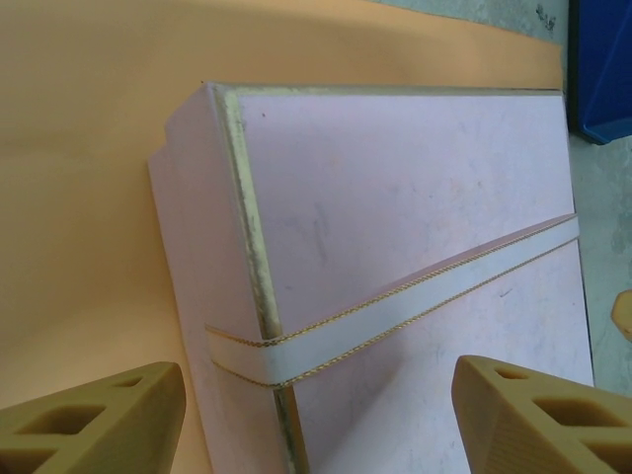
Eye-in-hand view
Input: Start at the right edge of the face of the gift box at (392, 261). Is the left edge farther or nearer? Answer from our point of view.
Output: nearer
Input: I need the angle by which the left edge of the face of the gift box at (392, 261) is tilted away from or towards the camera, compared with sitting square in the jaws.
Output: 35 degrees towards
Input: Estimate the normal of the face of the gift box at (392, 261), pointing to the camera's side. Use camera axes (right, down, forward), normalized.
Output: (0.58, -0.01, -0.82)
